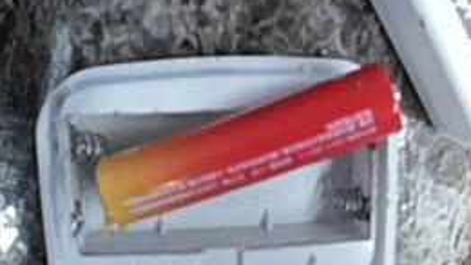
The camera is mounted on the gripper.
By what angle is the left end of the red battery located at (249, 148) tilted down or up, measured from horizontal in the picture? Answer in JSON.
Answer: {"direction": "down", "degrees": 20}
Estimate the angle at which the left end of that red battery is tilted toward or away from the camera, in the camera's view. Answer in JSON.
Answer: {"direction": "away", "degrees": 8}
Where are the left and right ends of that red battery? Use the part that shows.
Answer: (100, 197) and (396, 93)
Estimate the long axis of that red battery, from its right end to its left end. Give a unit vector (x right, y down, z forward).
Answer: x=-0.93, y=0.33, z=0.15
